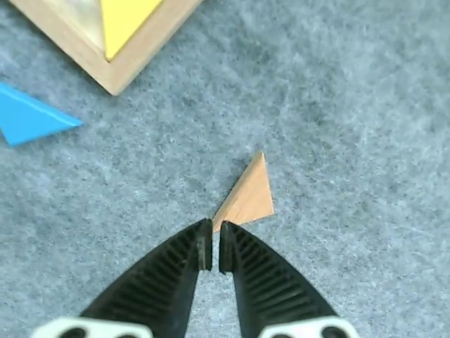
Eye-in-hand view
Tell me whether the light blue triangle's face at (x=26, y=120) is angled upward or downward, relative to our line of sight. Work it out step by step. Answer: Normal (right, down, forward): (0.03, 0.32, -0.95)
Result: down
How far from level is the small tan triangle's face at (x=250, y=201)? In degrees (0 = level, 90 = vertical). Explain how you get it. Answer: Normal (right, down, forward): (0.08, 0.27, -0.96)
Up: (0.00, 0.30, -0.95)
Result: 5 deg
